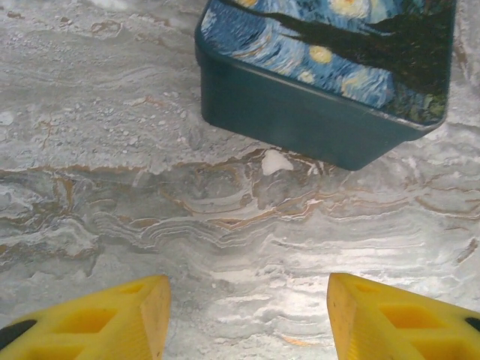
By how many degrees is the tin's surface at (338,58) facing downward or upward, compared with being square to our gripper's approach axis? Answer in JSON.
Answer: {"direction": "up", "degrees": 42}
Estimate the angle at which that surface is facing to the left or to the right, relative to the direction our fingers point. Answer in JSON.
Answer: {"direction": "right", "degrees": 11}
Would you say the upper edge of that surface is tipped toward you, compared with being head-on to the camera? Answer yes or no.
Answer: No.
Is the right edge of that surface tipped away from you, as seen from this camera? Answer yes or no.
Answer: Yes.
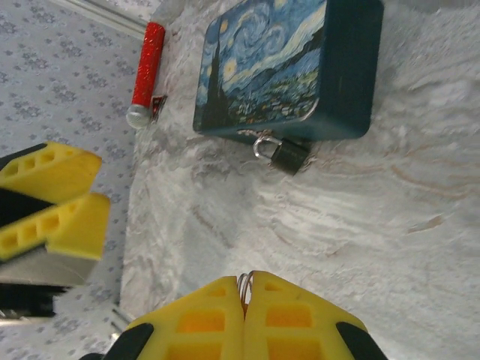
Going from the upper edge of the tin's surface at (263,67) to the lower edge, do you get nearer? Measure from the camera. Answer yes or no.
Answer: Yes.
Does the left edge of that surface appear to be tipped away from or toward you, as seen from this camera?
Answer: Away.
